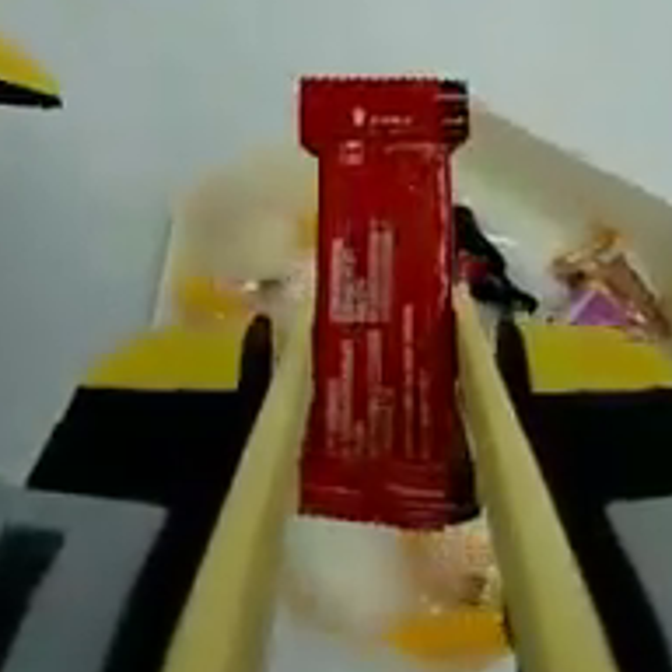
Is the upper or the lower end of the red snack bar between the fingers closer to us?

The lower end

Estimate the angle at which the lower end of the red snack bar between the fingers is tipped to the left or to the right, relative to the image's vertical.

0 deg

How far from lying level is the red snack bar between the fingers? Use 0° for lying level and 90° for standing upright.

4 deg

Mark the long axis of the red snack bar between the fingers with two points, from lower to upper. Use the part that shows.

column 385, row 528 and column 382, row 77

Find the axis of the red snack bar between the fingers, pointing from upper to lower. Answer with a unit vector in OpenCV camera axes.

x=-0.03, y=0.94, z=-0.34

